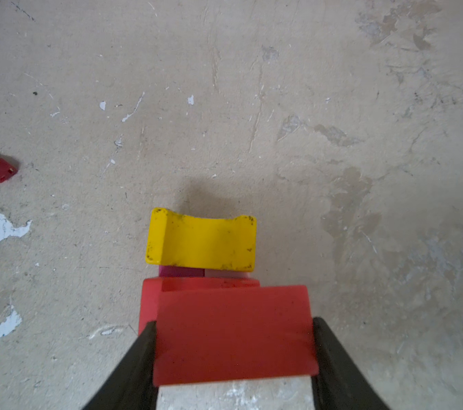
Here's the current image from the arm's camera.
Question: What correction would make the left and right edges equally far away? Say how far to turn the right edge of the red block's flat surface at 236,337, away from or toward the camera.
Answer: Turn it 3° toward the camera.

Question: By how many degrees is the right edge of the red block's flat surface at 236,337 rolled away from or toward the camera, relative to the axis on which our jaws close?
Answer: 1° away.

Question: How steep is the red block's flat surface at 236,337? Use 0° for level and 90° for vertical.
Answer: 6°.

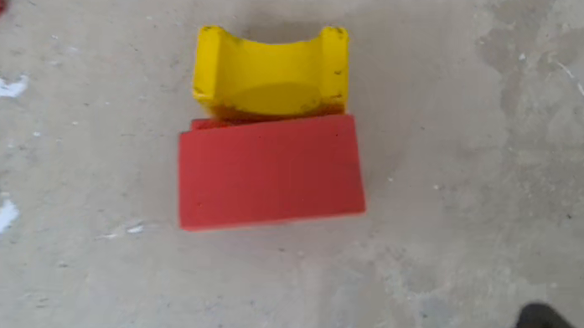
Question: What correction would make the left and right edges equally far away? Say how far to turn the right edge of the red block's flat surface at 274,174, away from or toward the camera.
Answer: Turn it 5° away from the camera.

